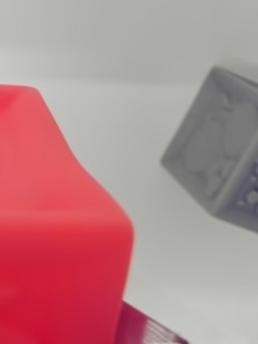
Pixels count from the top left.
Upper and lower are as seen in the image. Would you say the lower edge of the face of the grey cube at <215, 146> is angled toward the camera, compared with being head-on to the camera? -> Yes
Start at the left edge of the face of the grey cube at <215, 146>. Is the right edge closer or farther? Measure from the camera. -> Closer
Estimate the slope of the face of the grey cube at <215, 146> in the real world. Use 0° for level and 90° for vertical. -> 90 degrees
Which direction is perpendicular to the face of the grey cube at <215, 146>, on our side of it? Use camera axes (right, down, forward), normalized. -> [-0.83, -0.30, -0.47]
